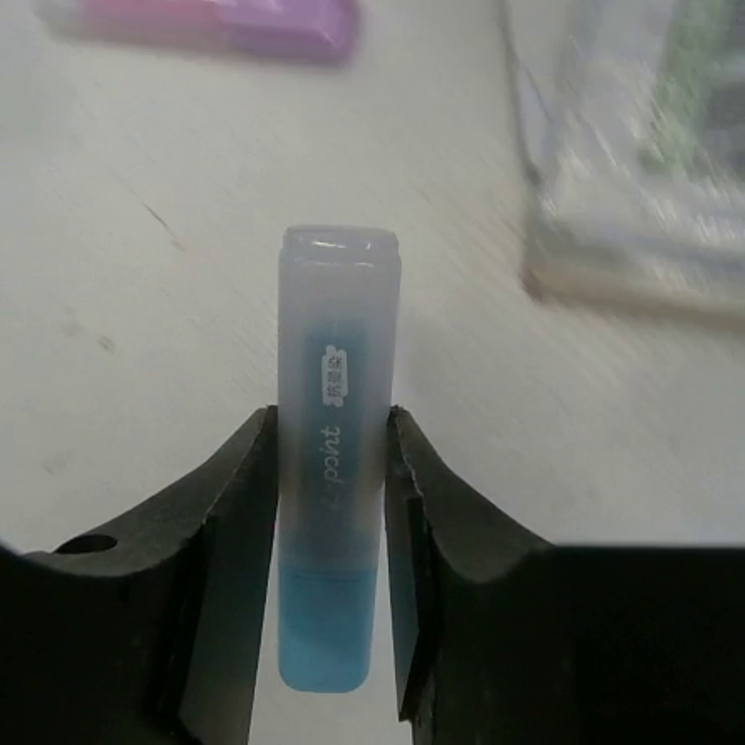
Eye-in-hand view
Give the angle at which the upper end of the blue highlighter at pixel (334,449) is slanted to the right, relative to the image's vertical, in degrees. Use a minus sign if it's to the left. 2
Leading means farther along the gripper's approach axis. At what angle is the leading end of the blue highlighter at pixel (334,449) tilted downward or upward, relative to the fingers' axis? 61 degrees upward
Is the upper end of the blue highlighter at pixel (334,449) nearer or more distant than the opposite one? nearer
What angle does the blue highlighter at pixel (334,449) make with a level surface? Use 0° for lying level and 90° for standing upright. 18 degrees
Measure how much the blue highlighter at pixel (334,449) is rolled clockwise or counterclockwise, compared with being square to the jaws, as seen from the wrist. 2 degrees clockwise
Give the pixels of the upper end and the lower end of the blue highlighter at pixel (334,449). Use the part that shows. (341,227) and (326,692)
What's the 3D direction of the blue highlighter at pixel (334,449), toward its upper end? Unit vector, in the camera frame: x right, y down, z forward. (0.05, -0.91, -0.40)
